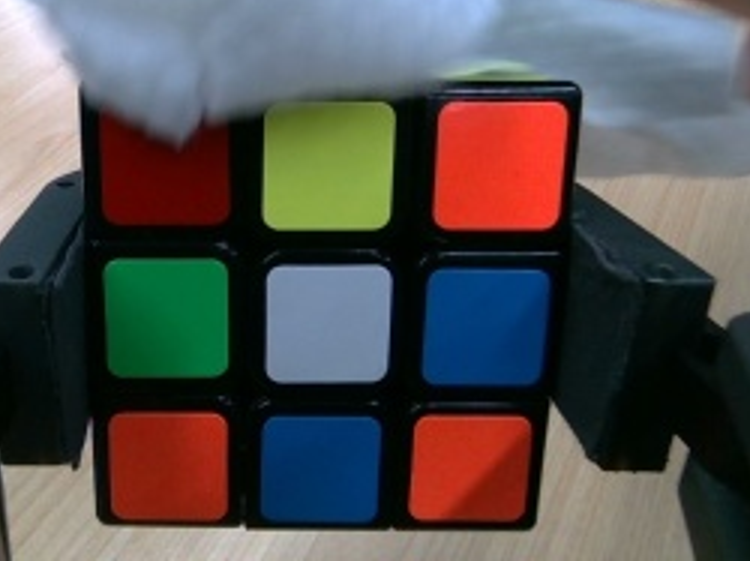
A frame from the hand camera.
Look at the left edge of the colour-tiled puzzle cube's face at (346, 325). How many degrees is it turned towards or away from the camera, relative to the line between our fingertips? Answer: away by 1 degree
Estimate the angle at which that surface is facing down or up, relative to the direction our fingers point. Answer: up by 10 degrees
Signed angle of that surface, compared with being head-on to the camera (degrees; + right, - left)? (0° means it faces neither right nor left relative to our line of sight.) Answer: 8
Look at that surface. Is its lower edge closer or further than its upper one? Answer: further
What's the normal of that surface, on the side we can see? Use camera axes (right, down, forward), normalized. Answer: (0.18, 0.25, -0.95)
